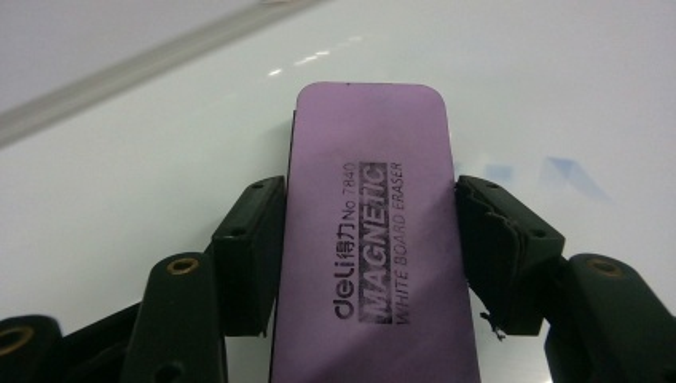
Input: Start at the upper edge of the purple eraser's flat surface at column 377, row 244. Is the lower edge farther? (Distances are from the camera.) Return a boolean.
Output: False
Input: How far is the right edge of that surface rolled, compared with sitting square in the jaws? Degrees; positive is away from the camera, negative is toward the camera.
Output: -1
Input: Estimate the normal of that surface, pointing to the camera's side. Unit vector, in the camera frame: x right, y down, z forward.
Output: [-0.01, -0.42, -0.91]
